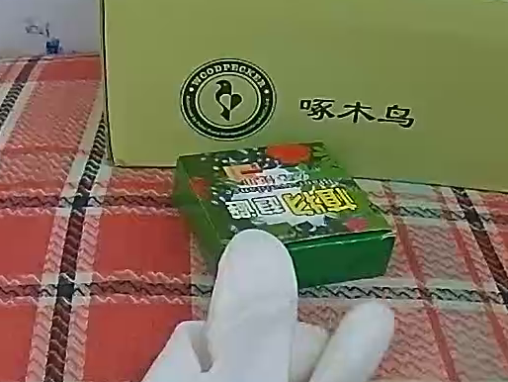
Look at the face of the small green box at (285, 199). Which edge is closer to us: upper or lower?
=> lower
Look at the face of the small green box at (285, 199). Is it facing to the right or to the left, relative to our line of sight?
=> right
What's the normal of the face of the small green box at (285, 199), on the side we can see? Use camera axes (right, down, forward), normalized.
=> (0.08, -0.83, -0.55)
